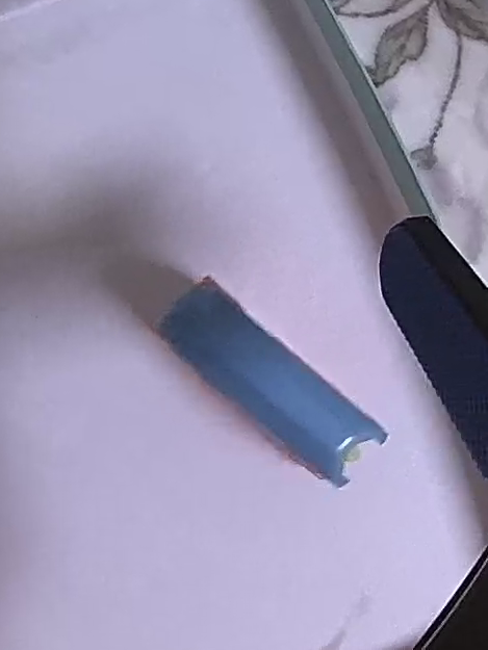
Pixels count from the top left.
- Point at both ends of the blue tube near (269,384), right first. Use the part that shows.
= (363,466) and (177,298)
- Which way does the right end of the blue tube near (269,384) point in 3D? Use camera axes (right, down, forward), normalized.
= x=0.72, y=0.69, z=-0.01
